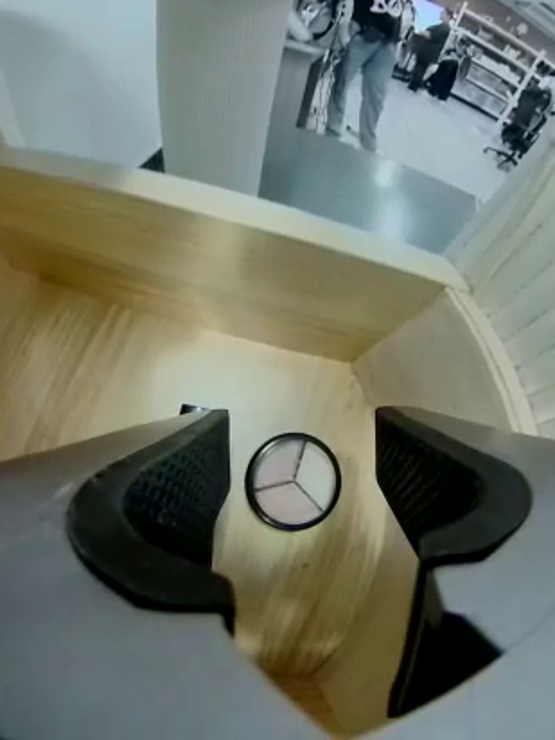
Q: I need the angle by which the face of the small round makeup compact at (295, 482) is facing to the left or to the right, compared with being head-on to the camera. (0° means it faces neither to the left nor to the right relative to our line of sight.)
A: right by 12°
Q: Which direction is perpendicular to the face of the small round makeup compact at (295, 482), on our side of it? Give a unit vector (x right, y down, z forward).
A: [0.14, -0.19, -0.97]
